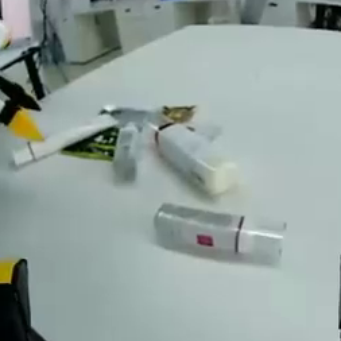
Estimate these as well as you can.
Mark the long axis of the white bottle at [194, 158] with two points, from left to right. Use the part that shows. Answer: [157, 126] and [230, 189]
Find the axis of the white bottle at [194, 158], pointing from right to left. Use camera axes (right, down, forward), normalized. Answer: (-0.51, -0.52, 0.68)
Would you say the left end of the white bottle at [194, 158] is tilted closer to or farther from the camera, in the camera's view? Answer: farther
